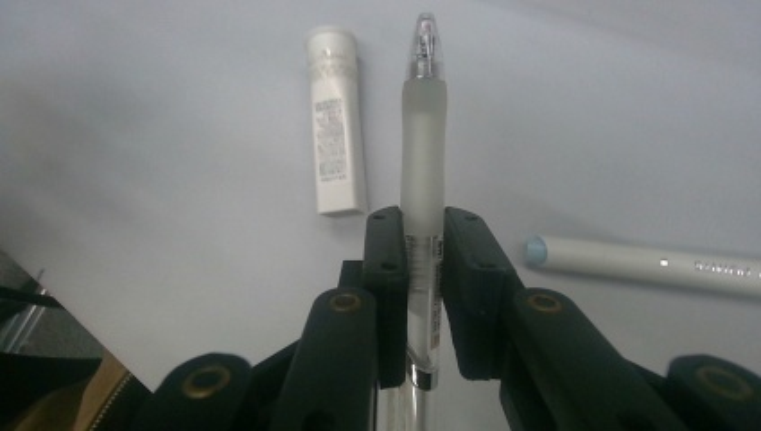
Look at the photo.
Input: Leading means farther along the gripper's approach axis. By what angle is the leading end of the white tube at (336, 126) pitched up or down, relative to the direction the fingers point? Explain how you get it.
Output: Ends: upper (329, 27); lower (342, 215)
Axis, lower to upper (right, down, forward): [-0.08, -0.98, 0.16]
Fingers: [0.00, -0.31, 0.95]
Result: up by 63 degrees
